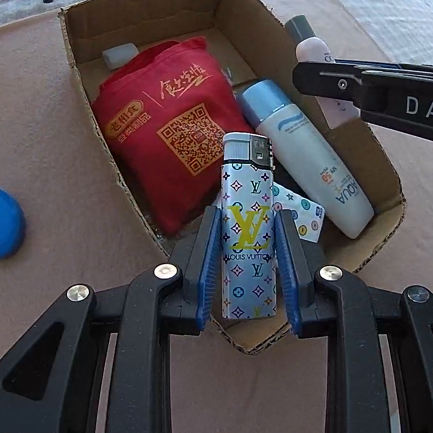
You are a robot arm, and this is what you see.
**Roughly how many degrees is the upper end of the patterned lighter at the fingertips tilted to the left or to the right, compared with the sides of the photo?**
1° to the left

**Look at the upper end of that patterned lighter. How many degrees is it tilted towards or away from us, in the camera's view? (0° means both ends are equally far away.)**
3° away from us

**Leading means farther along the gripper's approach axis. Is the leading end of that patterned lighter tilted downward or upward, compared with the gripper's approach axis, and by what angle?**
55° upward

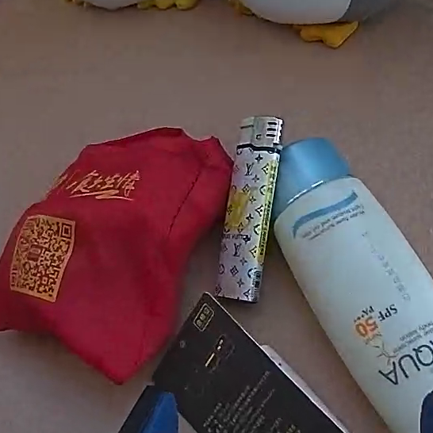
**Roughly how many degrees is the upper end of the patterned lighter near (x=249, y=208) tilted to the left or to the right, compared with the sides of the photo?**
9° to the right

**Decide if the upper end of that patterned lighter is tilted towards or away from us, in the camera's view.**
Away from us

